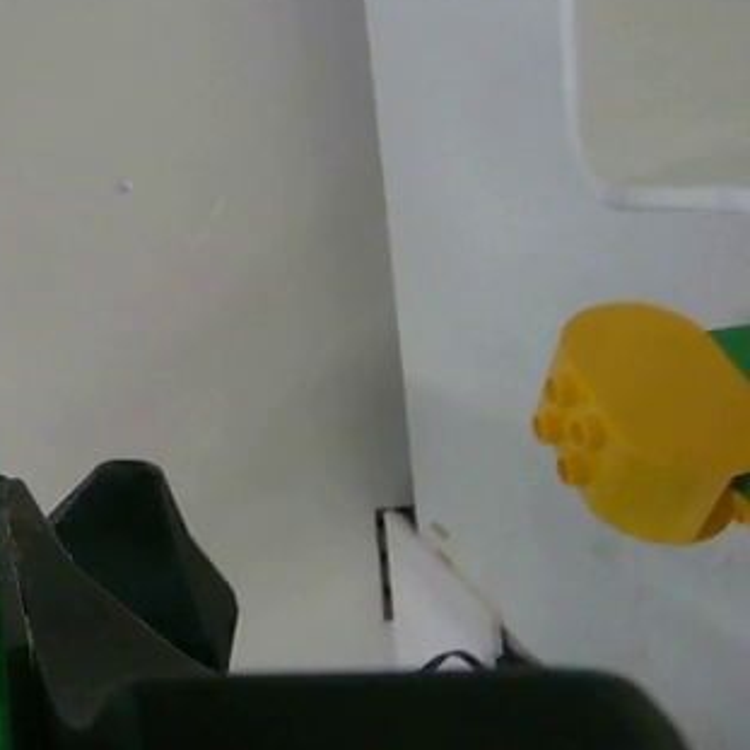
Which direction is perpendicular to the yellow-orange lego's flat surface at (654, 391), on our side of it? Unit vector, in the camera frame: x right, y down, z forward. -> x=0.09, y=-0.67, z=-0.74
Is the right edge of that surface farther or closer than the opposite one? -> Farther
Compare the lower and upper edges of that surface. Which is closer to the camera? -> Lower
